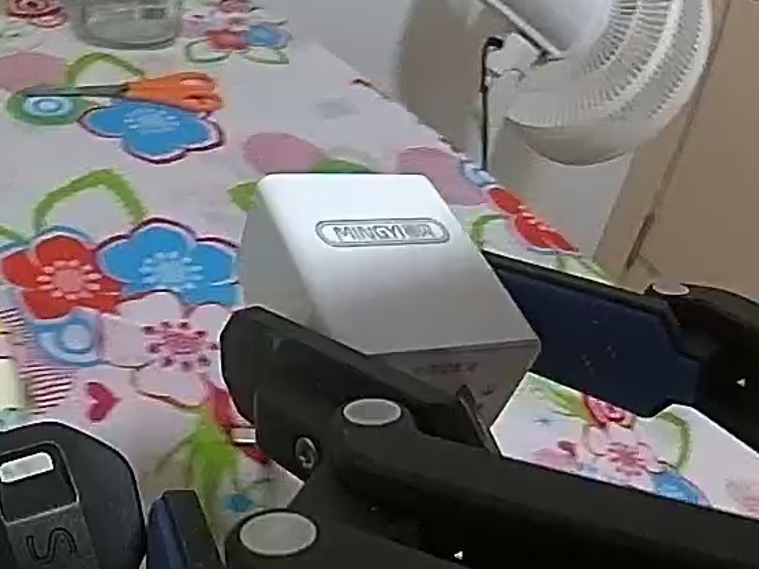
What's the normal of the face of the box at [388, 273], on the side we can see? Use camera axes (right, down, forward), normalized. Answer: [0.31, -0.69, -0.66]
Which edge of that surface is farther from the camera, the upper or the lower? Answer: upper
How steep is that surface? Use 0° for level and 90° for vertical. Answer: 6 degrees
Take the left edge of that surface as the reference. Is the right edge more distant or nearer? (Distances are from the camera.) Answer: more distant
